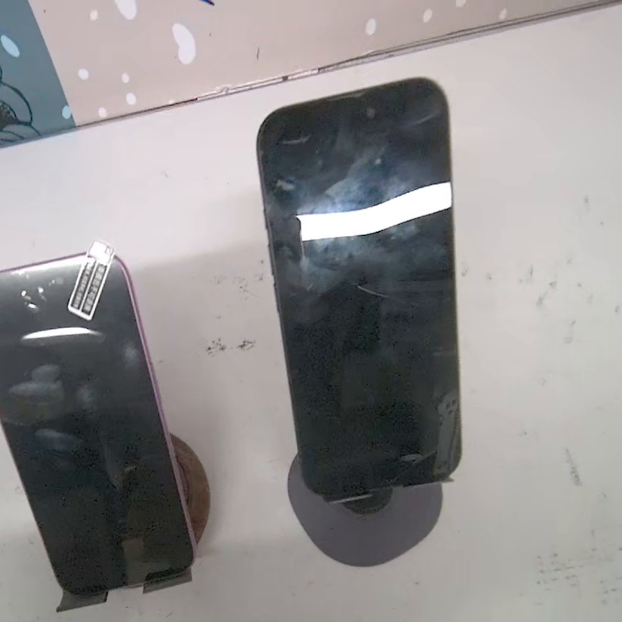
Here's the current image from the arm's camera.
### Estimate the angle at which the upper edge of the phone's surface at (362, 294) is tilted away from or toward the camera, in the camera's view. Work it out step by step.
Normal (right, down, forward): [0.06, 0.10, -0.99]
Result: Toward the camera by 4°.

